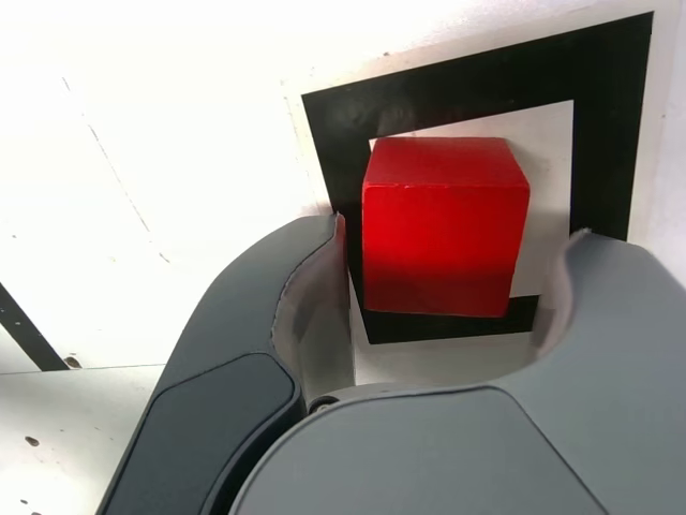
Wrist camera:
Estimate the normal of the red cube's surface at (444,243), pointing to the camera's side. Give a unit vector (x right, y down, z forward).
x=-0.17, y=0.35, z=-0.92

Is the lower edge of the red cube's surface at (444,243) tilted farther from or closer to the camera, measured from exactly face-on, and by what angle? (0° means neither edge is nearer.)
19 degrees farther

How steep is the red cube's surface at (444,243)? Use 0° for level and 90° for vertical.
11 degrees

